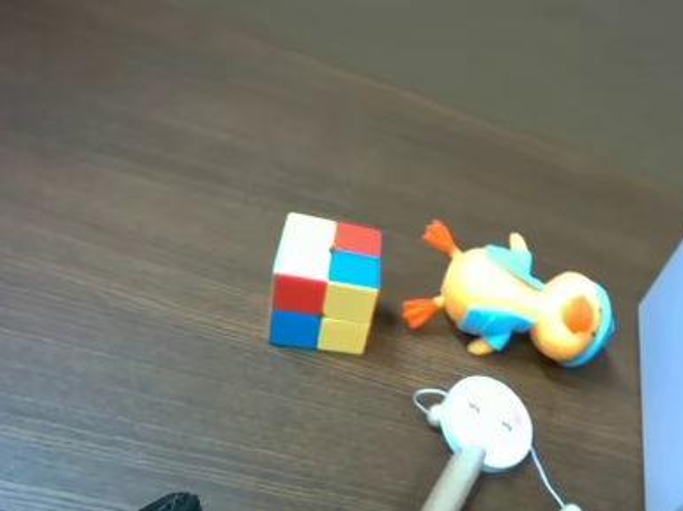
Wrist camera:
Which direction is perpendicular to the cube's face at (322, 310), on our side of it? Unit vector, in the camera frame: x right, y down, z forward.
(-0.08, 0.64, -0.76)
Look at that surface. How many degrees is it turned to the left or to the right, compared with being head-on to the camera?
8° to the left.
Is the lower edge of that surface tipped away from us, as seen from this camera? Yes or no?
Yes.
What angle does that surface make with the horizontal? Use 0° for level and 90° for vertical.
88°.
